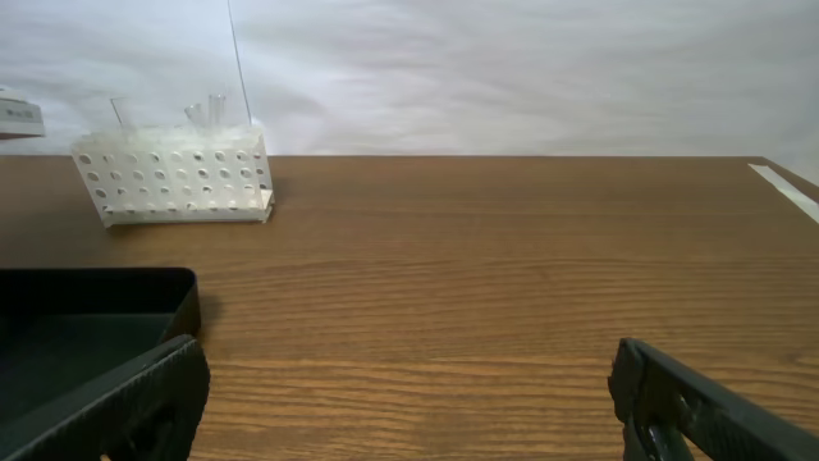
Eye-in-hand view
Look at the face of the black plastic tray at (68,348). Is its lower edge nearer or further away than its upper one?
Nearer

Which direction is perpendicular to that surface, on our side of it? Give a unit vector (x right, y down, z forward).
[0.03, -0.84, -0.55]

